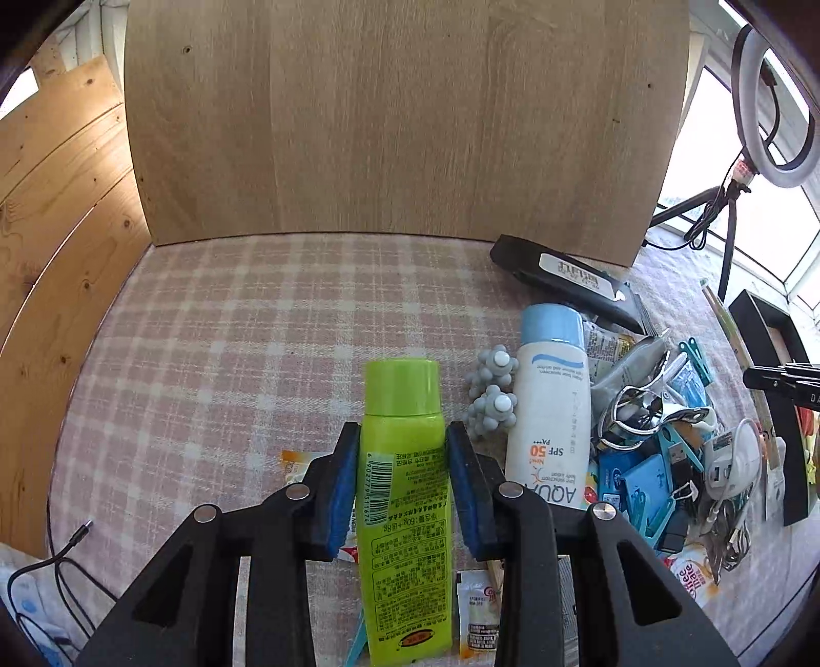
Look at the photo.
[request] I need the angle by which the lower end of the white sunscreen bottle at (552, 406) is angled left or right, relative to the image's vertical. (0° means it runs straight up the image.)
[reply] 3° left
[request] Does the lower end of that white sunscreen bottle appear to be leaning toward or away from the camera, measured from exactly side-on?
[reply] Toward
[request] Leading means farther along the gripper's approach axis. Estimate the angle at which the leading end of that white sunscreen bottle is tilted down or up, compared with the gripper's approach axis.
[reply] 48° up
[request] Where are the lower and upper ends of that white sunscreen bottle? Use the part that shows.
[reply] (541, 508) and (552, 303)
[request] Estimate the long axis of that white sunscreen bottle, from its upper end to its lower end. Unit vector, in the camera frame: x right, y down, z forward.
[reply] (-0.21, 0.85, -0.48)
